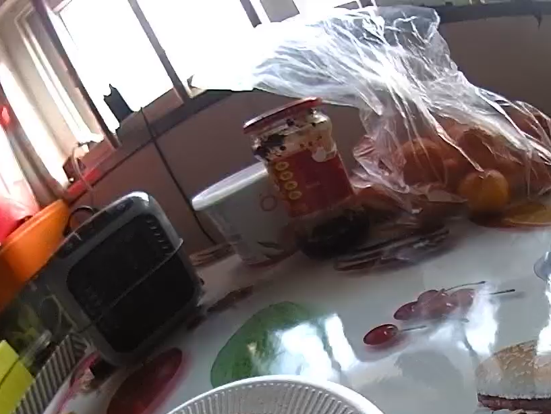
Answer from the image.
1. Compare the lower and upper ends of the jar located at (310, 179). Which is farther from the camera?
Lower
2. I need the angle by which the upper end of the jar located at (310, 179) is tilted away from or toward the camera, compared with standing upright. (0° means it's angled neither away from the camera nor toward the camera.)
0 degrees
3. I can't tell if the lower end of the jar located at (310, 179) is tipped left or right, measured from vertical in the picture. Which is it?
Right
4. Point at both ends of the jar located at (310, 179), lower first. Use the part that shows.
(335, 255) and (284, 104)
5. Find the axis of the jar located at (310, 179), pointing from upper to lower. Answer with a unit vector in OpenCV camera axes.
x=0.35, y=0.91, z=0.21
